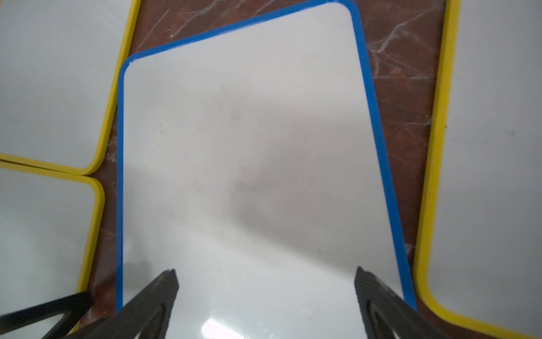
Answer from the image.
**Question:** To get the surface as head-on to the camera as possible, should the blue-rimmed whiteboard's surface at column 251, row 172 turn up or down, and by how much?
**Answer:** Turn it 8° down

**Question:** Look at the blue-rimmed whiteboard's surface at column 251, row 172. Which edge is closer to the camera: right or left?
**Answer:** Right

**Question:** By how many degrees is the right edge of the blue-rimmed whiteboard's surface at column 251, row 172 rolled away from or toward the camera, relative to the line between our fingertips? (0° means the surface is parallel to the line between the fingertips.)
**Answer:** 11° toward

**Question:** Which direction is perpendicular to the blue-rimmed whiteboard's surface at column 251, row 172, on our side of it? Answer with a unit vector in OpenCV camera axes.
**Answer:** (-0.17, -0.14, -0.98)

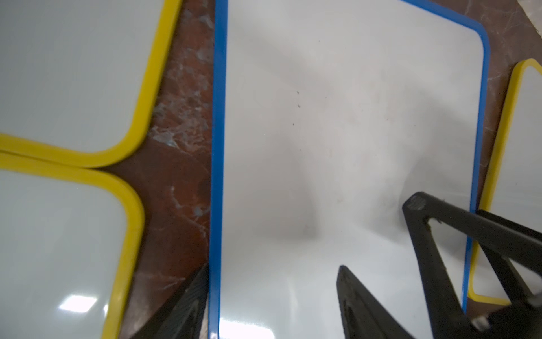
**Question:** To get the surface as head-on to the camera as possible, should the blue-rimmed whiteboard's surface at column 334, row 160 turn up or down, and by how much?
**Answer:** Turn it 1° up

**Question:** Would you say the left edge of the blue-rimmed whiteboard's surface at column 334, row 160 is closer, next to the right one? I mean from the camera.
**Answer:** Yes

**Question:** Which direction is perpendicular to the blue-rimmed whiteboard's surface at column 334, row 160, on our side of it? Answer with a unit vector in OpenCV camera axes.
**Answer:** (0.32, 0.06, -0.95)

